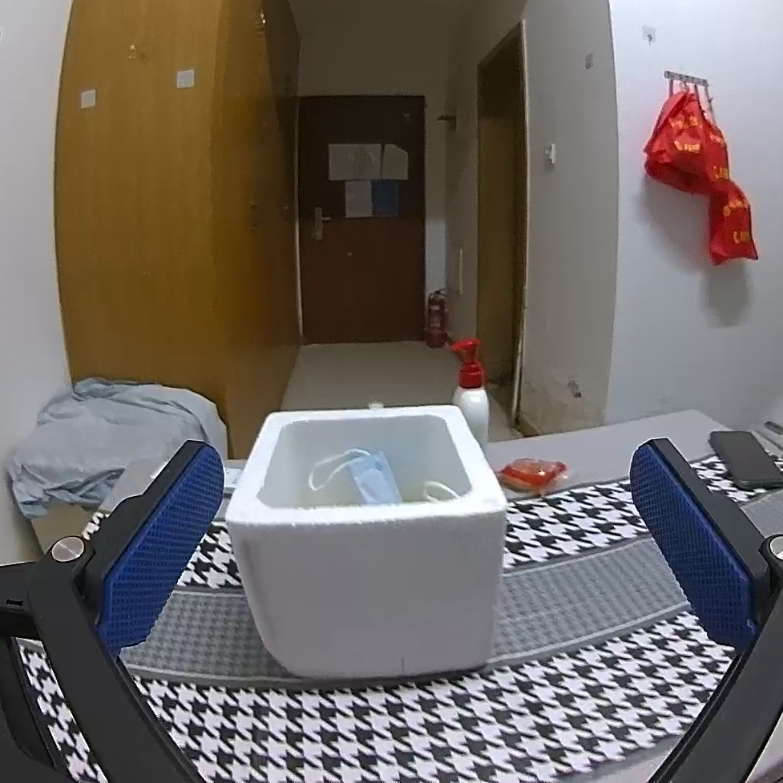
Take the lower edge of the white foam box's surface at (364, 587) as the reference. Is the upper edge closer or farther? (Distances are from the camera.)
closer
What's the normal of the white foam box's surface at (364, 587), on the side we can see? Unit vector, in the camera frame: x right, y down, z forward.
x=0.06, y=0.34, z=-0.94
